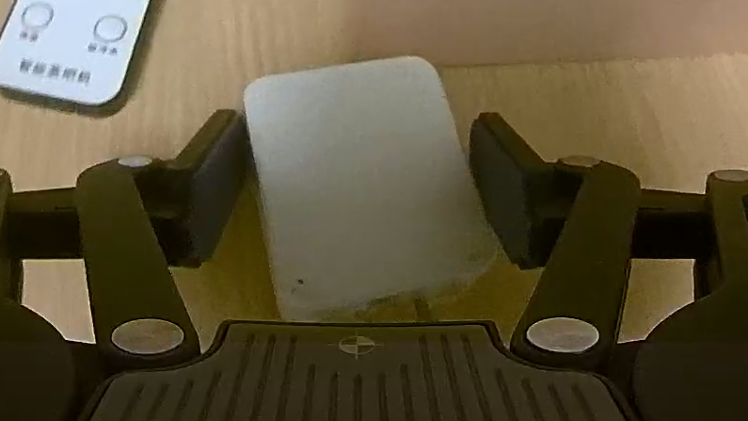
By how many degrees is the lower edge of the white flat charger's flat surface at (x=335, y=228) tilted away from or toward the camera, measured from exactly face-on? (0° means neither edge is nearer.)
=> toward by 3°
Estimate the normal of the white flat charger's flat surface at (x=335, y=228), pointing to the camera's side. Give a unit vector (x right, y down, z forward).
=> (0.04, -0.08, -1.00)
